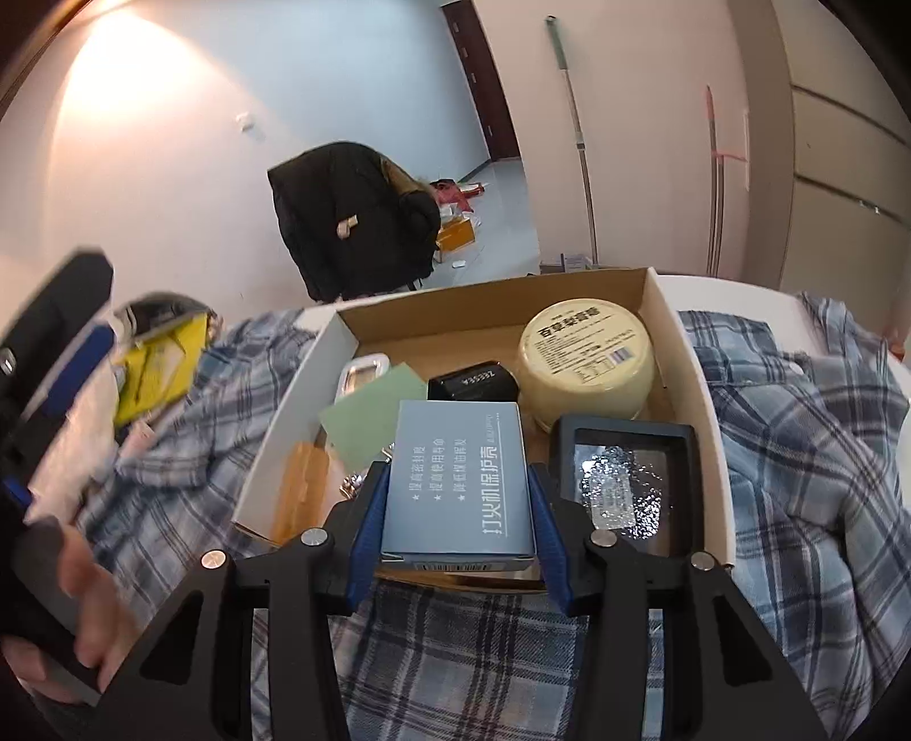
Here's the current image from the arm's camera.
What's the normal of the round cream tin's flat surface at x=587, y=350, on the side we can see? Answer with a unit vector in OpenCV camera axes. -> x=-0.30, y=-0.63, z=-0.72
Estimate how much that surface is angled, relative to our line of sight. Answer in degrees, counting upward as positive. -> 42
